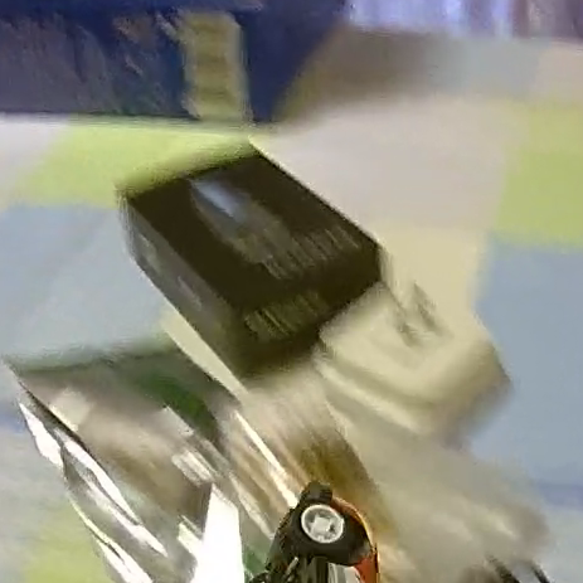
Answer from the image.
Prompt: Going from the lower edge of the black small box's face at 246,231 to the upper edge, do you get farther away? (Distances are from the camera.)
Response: yes

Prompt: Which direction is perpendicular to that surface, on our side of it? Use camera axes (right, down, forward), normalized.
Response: x=-0.09, y=-0.78, z=-0.62

